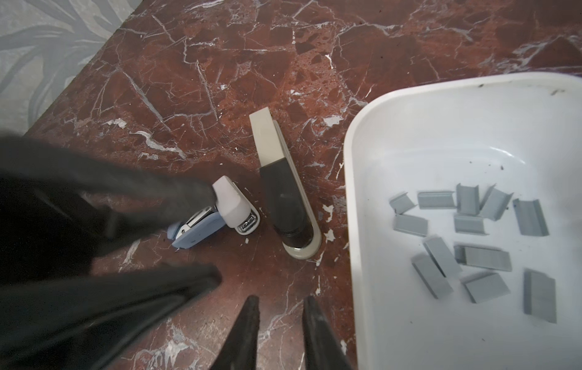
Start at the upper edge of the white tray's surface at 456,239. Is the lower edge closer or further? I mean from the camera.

Closer.

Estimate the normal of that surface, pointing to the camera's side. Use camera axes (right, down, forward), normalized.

x=-0.24, y=-0.39, z=-0.89

